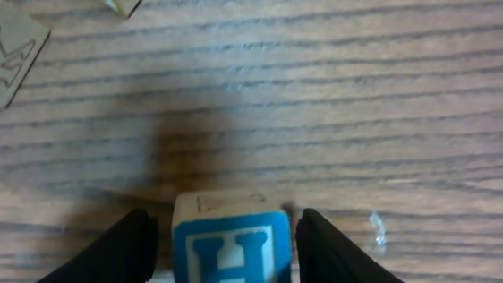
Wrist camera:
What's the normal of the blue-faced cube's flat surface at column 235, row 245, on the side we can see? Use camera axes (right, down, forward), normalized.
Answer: [0.11, 0.07, -0.99]
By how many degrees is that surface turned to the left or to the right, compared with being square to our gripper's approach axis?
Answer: 0°.
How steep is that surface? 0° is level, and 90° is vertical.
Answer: 5°.
